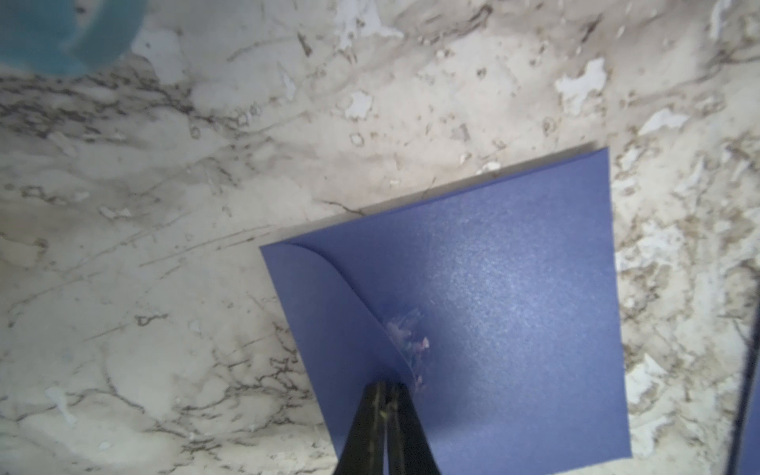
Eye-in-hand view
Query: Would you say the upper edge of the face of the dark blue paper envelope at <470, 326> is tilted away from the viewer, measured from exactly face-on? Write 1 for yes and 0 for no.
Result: 0
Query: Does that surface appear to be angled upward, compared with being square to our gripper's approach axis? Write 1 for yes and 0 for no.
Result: 1
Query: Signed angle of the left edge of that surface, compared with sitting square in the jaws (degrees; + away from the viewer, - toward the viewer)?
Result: -1
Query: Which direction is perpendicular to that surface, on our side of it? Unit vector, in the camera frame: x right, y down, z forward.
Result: (0.01, 0.18, -0.98)
